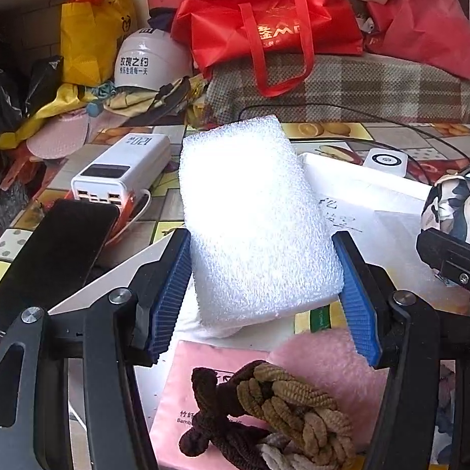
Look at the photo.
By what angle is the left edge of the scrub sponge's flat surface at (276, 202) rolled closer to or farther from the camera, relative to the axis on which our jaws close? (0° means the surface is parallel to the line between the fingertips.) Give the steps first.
Normal (right, down, forward): [-0.15, -0.44, -0.89]
Line between the fingertips: [1.00, 0.01, -0.07]
Result: 6 degrees farther

